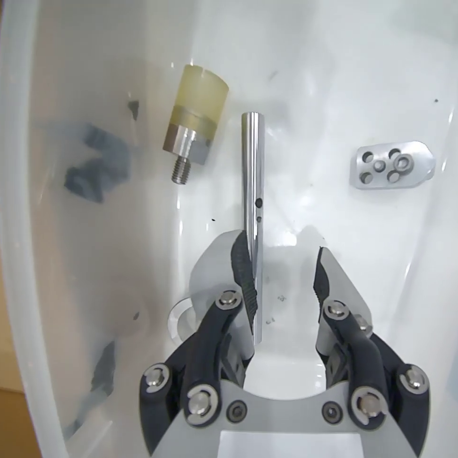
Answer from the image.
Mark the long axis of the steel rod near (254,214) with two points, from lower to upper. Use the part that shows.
(257,304) and (250,112)
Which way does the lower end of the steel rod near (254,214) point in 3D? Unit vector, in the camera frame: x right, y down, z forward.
(0.06, 0.98, 0.16)
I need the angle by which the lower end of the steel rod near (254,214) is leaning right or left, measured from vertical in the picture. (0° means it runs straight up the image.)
2 degrees right
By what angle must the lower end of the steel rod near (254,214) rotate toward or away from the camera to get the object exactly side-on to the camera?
turn it 7 degrees toward the camera
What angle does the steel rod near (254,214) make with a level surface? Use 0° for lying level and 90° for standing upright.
3 degrees
